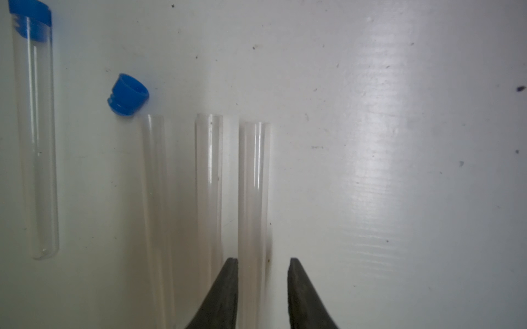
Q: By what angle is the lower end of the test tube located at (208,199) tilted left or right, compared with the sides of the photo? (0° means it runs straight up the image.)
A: 0 deg
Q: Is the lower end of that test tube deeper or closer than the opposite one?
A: deeper
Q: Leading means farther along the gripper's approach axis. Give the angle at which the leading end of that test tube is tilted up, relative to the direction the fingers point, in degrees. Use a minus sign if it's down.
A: 71
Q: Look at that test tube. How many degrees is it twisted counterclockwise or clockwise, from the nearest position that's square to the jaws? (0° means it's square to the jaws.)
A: clockwise by 2 deg
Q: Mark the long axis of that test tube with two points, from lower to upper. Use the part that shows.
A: (209,299) and (207,114)
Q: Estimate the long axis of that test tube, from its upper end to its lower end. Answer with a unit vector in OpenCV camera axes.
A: x=-0.03, y=0.99, z=0.14
